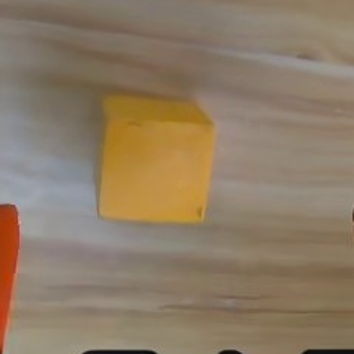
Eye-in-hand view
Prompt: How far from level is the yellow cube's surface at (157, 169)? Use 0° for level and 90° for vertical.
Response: 1 degree

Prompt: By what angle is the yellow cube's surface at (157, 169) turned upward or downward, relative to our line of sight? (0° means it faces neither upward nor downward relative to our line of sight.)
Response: 18 degrees down

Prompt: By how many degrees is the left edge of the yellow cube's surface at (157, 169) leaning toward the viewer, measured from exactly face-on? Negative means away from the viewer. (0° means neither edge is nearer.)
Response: 9

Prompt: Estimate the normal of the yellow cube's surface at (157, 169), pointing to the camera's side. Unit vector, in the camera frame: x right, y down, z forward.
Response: (0.18, 0.32, -0.93)

